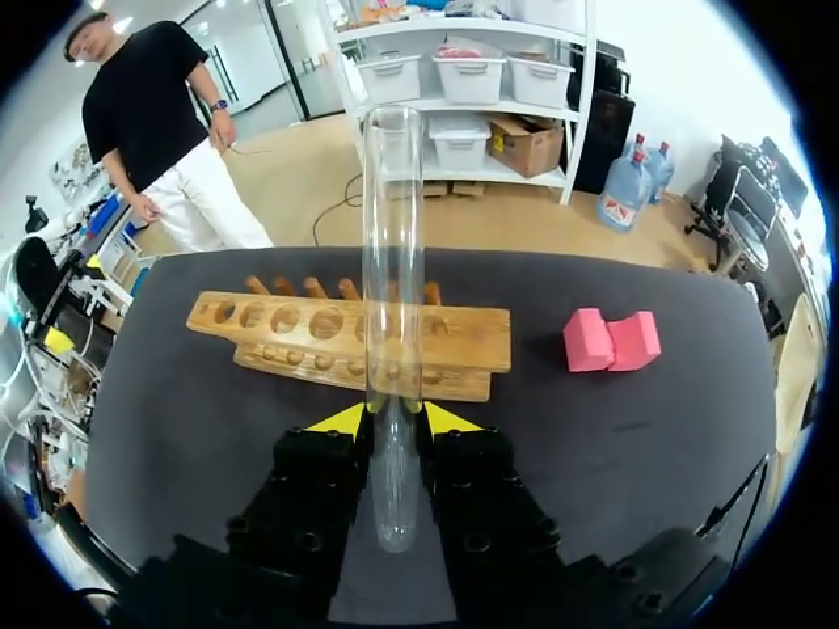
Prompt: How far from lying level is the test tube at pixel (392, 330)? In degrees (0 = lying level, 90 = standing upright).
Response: 33 deg

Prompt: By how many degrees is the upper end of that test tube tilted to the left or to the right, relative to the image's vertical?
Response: 1 deg to the left

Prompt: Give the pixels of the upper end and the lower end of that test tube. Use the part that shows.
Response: (392, 106) and (397, 552)

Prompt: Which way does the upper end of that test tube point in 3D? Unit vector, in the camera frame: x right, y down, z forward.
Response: [0.00, -1.00, -0.07]

